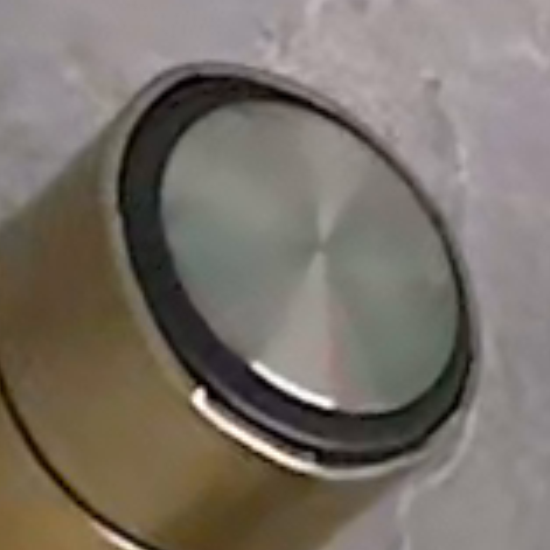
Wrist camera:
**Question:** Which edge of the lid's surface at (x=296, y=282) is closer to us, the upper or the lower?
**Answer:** the lower edge

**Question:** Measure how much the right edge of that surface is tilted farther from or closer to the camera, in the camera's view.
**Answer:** farther from the camera by 36 deg

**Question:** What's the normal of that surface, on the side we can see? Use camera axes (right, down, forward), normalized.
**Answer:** [0.54, -0.40, -0.74]

